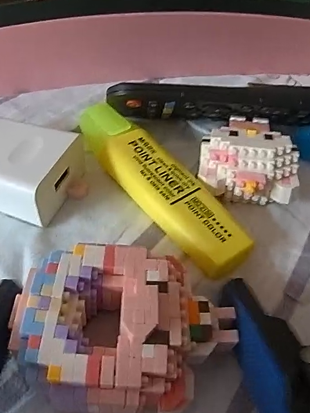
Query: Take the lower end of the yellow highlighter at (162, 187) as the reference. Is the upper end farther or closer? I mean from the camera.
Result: Farther.
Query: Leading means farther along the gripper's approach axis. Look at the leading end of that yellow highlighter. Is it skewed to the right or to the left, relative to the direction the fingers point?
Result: Left.
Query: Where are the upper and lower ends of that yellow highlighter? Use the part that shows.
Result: (84, 110) and (237, 265)
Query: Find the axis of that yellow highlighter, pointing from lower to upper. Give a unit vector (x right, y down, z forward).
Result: x=-0.60, y=-0.64, z=0.48
